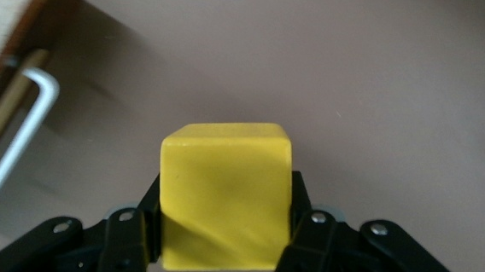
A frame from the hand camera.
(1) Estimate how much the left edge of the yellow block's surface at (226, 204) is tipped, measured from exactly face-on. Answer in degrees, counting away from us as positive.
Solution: 5
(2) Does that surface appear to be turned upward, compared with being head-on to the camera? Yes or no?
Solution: No.
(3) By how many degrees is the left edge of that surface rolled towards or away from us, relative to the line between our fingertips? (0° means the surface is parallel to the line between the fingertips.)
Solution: Away by 1 degree.
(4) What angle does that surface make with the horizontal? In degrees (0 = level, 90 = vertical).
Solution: 8 degrees.
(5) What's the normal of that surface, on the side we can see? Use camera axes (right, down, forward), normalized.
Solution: [-0.04, 0.16, -0.99]
